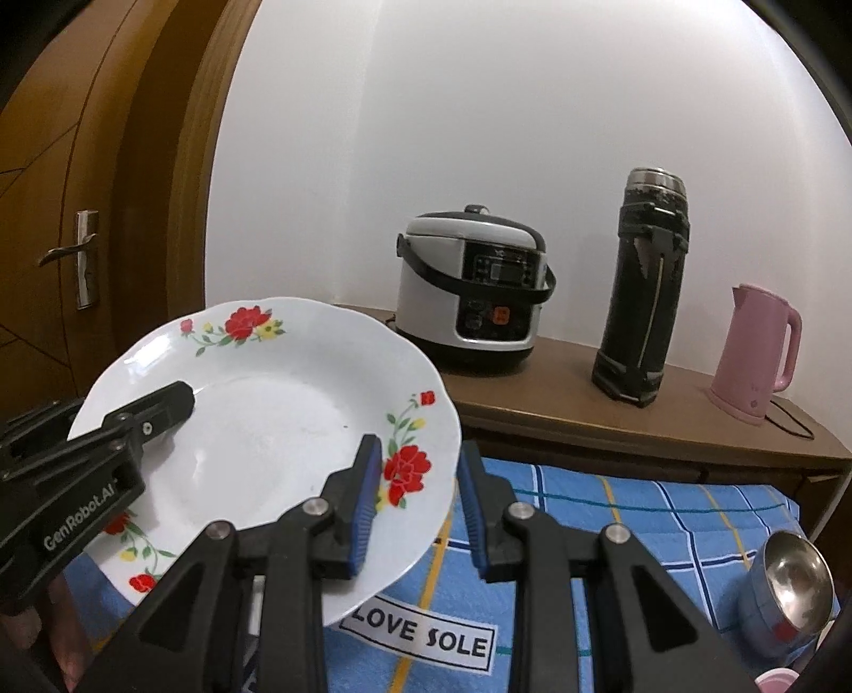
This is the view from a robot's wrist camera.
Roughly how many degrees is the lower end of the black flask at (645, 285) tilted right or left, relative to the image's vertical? Left by 7 degrees
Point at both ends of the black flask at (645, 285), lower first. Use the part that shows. (622, 401) and (650, 167)
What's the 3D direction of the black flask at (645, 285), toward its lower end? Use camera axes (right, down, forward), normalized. (-0.09, 0.97, 0.24)
